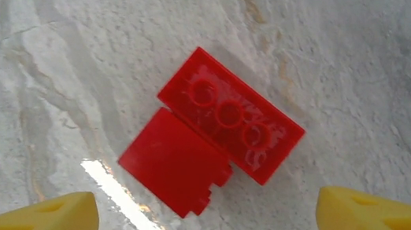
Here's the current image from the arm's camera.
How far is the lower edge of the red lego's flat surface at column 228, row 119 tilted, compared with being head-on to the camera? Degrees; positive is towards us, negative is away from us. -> 1
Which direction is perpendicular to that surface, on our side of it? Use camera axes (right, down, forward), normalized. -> [-0.03, -0.04, -1.00]
